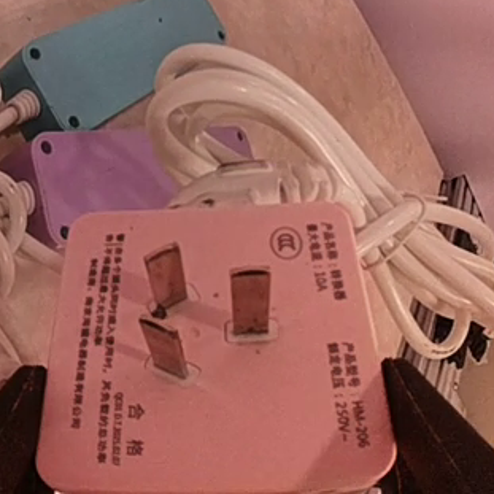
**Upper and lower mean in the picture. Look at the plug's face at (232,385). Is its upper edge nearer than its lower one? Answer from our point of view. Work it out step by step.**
Normal (right, down, forward): [0.01, -0.56, -0.83]
Result: No

